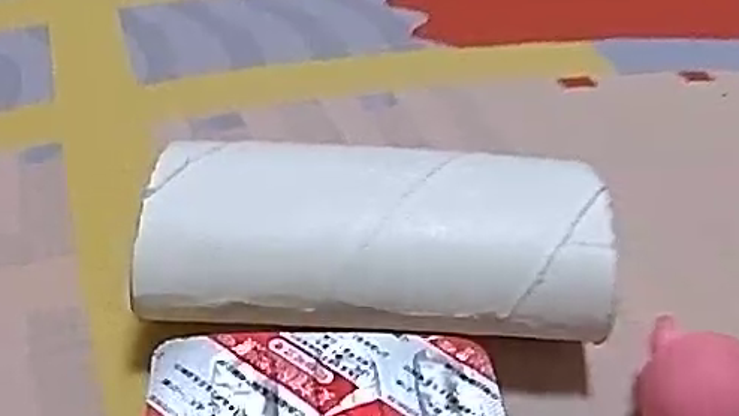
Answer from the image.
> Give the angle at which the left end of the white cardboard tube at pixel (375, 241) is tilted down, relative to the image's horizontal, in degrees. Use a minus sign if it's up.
-3
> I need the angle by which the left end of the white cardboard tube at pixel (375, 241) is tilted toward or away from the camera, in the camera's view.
1° toward
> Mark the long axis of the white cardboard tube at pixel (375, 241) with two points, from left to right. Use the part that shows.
(130, 231) and (619, 260)
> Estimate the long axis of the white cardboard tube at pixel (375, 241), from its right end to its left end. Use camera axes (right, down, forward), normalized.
x=-1.00, y=-0.06, z=-0.01
